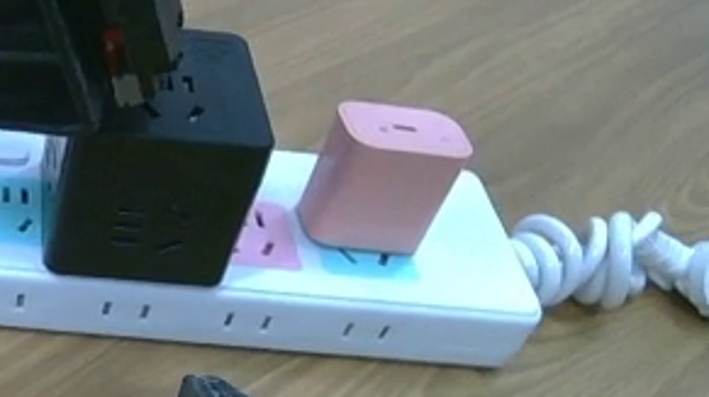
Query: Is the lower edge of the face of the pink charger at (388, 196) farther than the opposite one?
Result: Yes.
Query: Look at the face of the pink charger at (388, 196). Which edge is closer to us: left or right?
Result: Left.
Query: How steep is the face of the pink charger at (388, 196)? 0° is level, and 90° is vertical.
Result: 86 degrees.
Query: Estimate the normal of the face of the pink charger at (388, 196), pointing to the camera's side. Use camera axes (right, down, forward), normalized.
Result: (0.13, 0.72, -0.68)
